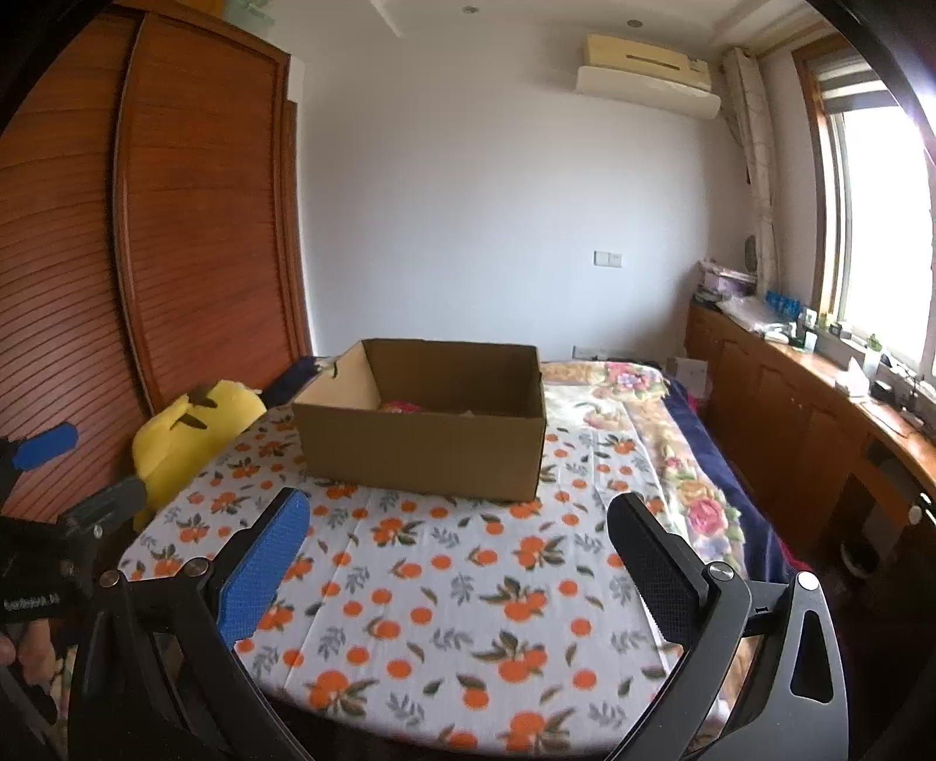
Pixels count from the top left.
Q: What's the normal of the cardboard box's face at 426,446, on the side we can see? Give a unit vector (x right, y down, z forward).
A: (-0.12, 0.46, -0.88)
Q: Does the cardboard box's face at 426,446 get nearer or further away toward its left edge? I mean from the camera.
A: Further away
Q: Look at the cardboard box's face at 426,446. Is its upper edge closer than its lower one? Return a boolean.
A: True
